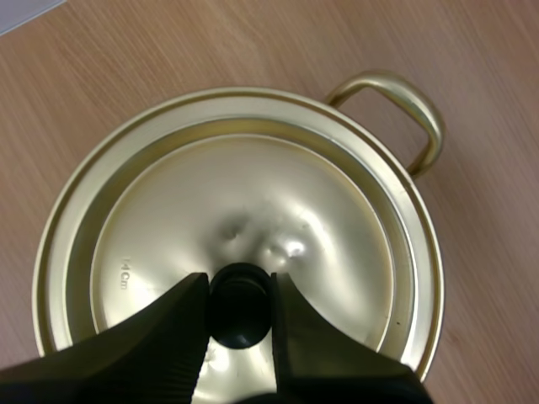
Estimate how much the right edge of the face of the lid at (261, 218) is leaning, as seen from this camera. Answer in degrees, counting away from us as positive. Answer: -3
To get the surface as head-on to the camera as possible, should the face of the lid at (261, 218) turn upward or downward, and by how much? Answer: turn it up by 3°
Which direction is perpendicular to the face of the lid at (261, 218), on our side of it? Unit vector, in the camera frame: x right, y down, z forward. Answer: (-0.03, 0.00, -1.00)
